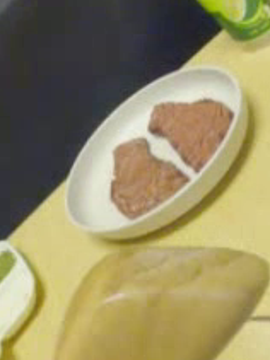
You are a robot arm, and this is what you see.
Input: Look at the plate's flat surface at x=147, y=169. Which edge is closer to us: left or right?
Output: Right.
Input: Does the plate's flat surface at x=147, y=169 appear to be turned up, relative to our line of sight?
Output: Yes.
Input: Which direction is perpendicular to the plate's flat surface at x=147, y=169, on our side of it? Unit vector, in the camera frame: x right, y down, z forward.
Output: [-0.66, -0.54, -0.52]
